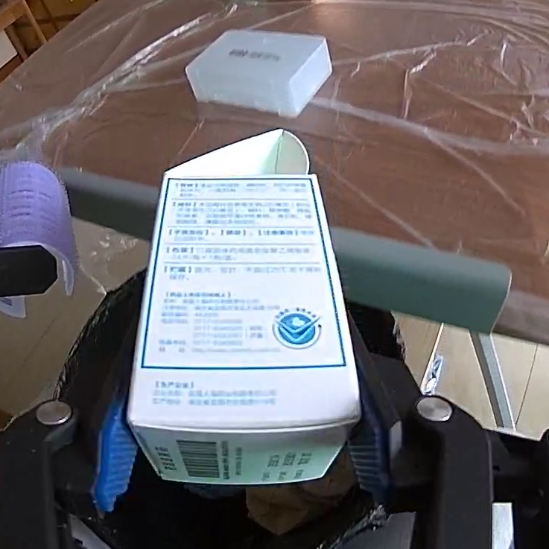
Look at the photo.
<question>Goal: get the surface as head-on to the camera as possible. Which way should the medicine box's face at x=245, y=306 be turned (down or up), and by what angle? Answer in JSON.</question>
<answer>{"turn": "down", "degrees": 33}</answer>
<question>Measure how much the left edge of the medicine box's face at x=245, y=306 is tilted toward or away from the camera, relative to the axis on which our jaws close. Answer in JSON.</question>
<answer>{"direction": "away", "degrees": 1}</answer>
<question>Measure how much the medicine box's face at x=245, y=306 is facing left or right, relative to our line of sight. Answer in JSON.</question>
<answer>{"direction": "none", "degrees": 0}</answer>
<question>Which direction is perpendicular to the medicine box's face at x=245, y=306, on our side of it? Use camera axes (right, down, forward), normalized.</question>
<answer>[0.04, -0.61, -0.79]</answer>
